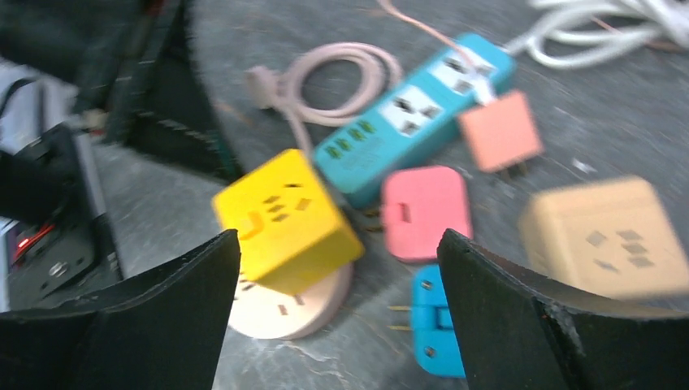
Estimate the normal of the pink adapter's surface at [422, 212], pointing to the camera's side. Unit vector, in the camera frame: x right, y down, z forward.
[-0.27, -0.37, -0.89]

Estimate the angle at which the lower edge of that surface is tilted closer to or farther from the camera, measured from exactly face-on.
Closer by 19°.

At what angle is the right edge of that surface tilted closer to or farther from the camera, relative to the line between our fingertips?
Closer by 16°.

